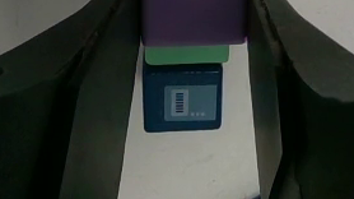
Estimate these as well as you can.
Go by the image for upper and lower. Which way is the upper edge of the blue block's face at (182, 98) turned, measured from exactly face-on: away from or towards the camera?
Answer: Towards.
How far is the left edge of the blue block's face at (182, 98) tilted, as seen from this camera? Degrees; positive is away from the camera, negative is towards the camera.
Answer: -2
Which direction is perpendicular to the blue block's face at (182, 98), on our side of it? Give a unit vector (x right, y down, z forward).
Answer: [0.02, 0.61, -0.79]
